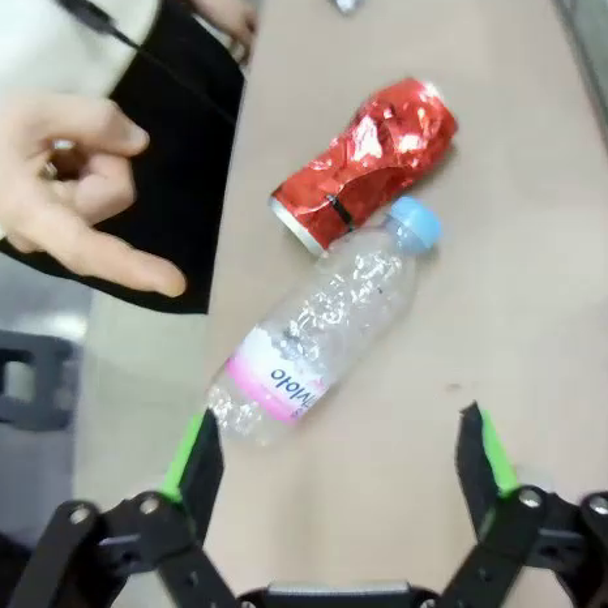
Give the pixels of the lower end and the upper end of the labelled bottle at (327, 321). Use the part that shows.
(226, 435) and (426, 206)
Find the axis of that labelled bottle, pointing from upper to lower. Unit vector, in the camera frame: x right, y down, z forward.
x=-0.66, y=0.74, z=-0.11
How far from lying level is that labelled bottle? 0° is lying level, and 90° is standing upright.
8°
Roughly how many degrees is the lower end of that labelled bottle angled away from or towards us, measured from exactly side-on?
towards by 7°
